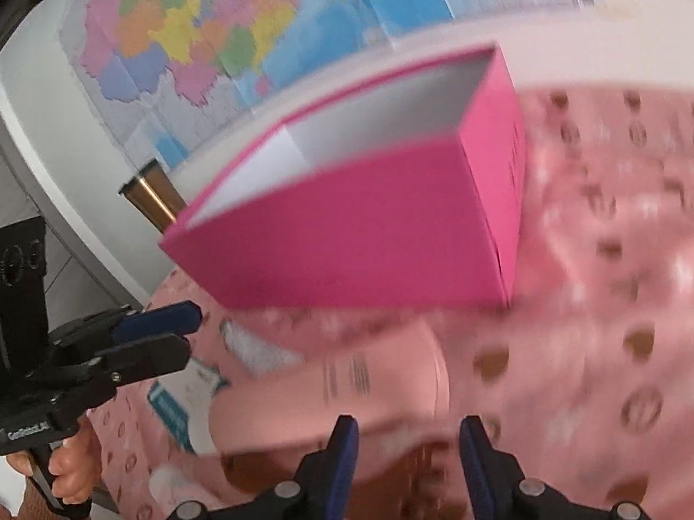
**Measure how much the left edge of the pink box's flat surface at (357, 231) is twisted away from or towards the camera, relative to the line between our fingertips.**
away by 17°

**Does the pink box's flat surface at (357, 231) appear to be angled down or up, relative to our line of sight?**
down

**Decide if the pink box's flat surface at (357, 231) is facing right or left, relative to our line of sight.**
left

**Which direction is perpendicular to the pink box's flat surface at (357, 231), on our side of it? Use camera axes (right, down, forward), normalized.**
x=-0.38, y=0.72, z=-0.58

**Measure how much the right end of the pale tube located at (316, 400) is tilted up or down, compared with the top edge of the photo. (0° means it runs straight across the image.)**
up by 16°

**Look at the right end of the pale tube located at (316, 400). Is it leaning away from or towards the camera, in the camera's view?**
towards

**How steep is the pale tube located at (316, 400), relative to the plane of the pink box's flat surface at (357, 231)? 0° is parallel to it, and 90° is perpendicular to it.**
30°

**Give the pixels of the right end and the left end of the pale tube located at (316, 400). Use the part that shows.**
(444, 361) and (189, 436)

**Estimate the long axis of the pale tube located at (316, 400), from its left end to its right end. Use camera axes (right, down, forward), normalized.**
x=0.93, y=-0.33, z=-0.16

